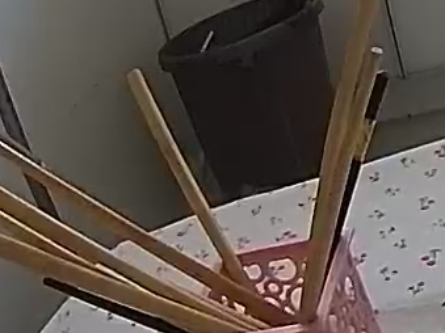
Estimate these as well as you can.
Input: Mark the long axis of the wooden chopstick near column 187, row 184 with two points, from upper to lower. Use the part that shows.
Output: column 130, row 70 and column 252, row 295
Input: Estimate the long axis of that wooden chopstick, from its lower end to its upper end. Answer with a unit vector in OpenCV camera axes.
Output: [-0.50, -0.82, 0.28]
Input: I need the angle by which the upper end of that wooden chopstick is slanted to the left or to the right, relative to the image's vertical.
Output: 28 degrees to the left
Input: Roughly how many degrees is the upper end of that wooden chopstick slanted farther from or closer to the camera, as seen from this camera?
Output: 17 degrees farther from the camera
